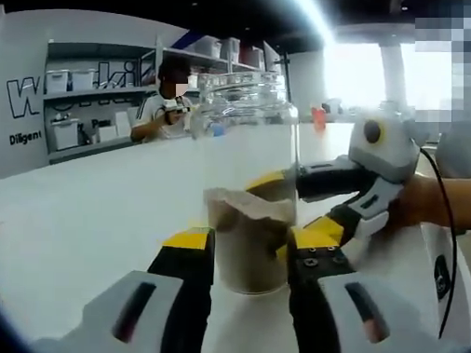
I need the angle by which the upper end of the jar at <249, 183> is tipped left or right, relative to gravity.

3 degrees right

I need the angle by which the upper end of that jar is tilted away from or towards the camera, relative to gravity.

2 degrees away from the camera

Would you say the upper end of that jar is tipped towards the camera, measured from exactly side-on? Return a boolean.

True

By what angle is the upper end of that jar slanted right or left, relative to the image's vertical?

1 degree left

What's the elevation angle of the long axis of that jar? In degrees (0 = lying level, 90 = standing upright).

86 degrees

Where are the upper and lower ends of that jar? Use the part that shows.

<247, 72> and <253, 293>

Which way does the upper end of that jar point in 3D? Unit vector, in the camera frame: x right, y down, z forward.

[-0.04, -0.95, -0.30]

